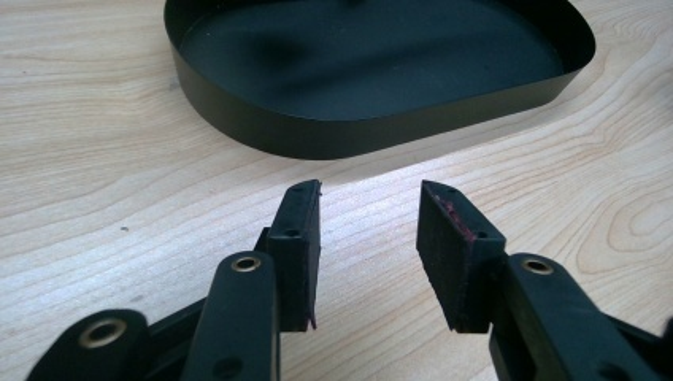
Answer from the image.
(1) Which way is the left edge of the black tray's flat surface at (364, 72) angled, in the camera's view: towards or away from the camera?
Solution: Towards
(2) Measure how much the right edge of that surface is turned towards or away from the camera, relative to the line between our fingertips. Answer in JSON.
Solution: {"direction": "away", "degrees": 11}
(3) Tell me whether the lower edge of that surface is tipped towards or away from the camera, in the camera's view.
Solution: Towards
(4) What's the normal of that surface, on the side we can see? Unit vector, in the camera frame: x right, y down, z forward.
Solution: (0.19, -0.52, -0.83)
